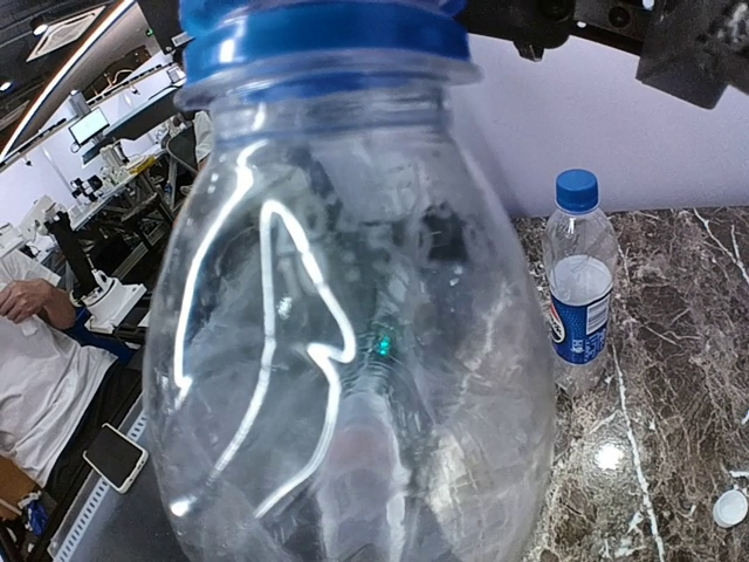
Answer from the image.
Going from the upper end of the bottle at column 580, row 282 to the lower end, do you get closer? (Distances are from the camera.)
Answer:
no
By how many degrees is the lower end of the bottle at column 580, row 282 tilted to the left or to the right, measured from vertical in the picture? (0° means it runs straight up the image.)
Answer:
1° right
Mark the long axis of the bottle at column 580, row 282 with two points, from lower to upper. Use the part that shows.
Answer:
column 578, row 395 and column 572, row 170
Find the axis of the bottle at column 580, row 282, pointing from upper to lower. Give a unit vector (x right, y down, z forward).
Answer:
(0.31, 0.80, 0.51)
